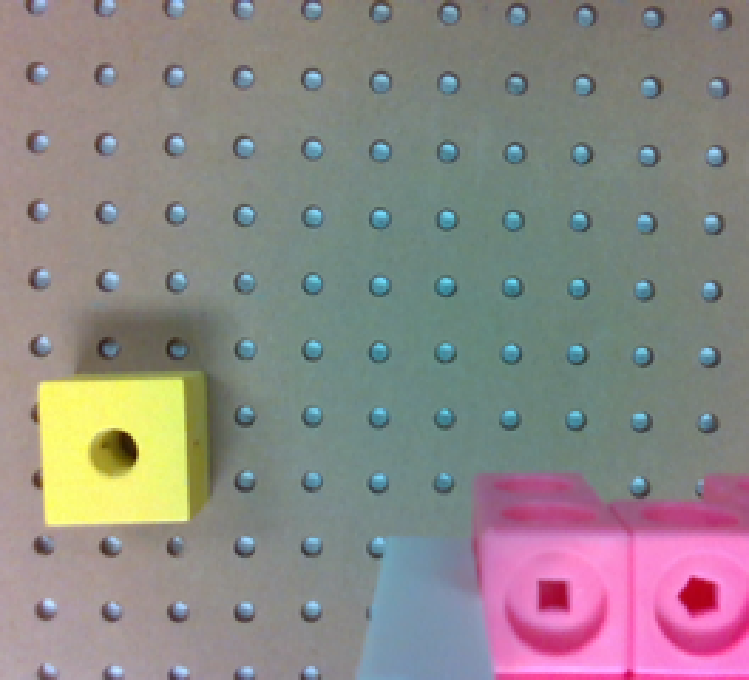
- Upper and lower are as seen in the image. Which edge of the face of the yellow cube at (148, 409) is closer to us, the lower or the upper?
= Upper
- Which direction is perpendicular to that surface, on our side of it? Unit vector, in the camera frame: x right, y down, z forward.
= (-0.05, 0.07, -1.00)
